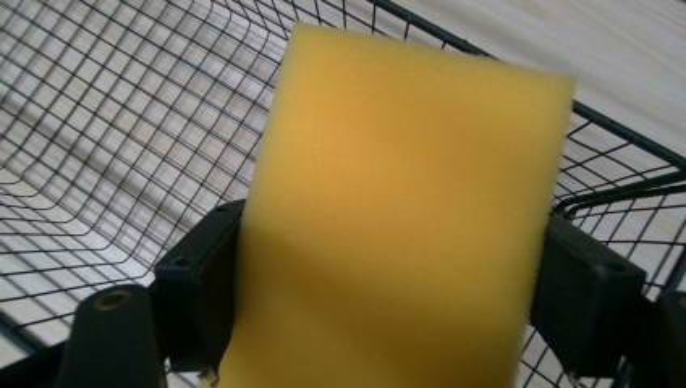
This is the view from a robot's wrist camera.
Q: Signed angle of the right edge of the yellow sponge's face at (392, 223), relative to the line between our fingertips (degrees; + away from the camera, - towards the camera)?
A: -5
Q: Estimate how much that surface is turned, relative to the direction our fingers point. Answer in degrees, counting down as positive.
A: -17
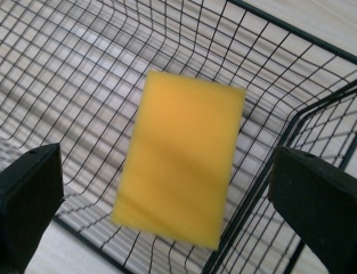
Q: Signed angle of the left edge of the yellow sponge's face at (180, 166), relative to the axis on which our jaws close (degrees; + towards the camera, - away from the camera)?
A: -5
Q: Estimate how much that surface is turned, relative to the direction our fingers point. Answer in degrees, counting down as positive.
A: -32
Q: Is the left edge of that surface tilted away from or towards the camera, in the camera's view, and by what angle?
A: 4° towards
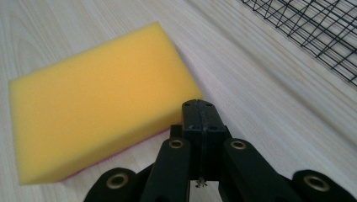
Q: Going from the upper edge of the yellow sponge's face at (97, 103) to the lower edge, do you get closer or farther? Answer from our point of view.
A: closer
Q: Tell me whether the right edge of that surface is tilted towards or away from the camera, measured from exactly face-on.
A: towards
